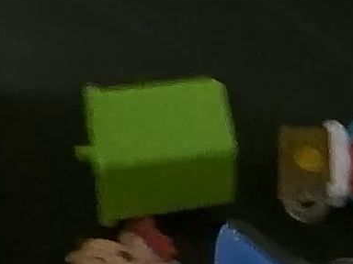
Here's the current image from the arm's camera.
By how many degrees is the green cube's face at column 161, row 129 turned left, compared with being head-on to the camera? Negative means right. -7
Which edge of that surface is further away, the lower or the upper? The upper edge.
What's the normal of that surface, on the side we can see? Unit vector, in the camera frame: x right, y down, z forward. (0.13, -0.44, -0.89)
